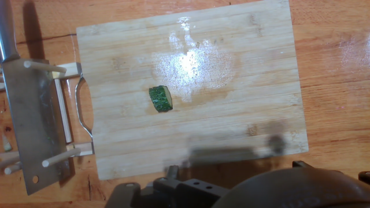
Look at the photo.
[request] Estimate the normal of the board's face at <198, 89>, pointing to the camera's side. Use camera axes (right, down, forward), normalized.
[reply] (-0.03, 0.04, -1.00)
